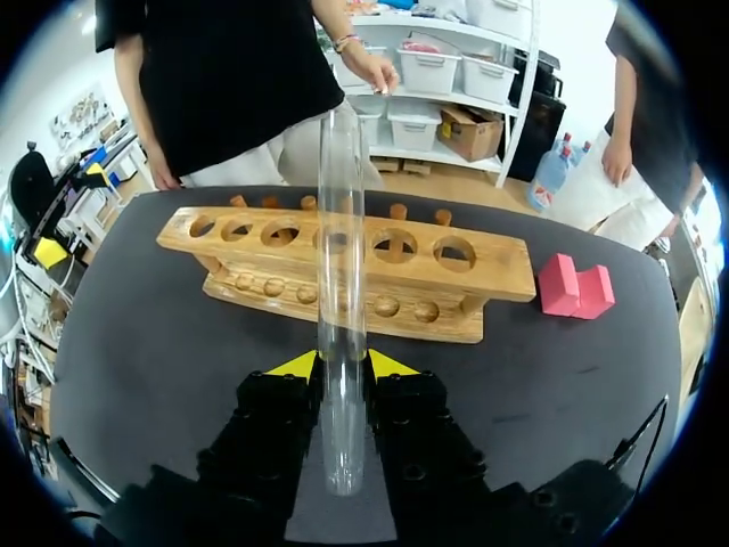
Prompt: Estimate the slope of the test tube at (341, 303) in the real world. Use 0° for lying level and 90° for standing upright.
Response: 24 degrees

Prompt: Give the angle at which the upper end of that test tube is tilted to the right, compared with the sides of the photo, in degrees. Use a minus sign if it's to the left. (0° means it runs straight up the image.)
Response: 0

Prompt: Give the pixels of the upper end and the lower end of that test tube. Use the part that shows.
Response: (342, 108) and (344, 495)

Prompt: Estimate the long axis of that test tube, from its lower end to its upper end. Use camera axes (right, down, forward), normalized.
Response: x=-0.01, y=-0.99, z=0.11

